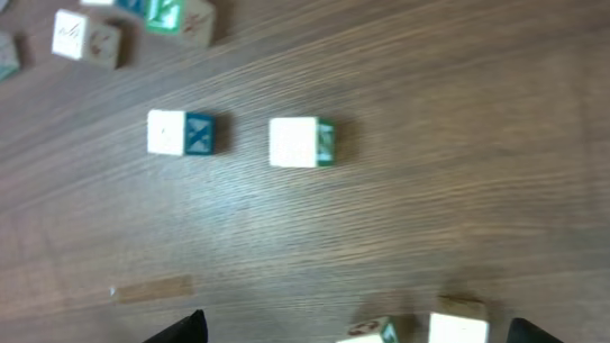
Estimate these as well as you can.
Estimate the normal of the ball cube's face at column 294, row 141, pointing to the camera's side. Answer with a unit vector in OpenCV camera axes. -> (-0.41, 0.04, -0.91)
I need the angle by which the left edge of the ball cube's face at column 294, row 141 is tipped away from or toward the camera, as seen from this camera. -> 26° away
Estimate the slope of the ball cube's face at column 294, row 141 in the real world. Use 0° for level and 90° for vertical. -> 2°
